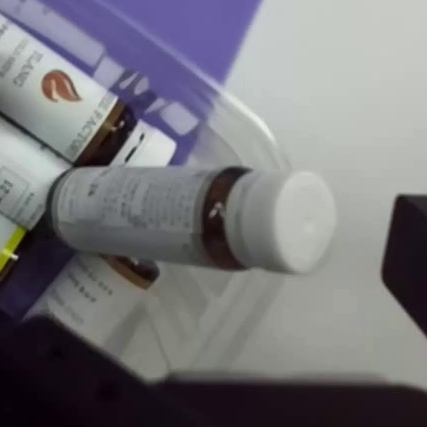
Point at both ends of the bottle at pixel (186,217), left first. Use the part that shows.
(48,205) and (335,229)
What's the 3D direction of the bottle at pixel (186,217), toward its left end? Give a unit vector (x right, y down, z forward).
[-0.82, -0.05, 0.57]
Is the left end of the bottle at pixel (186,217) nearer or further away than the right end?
Further away
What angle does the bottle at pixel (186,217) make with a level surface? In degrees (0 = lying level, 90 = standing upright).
43°
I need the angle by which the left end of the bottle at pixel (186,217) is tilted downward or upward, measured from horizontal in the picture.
Up by 5°
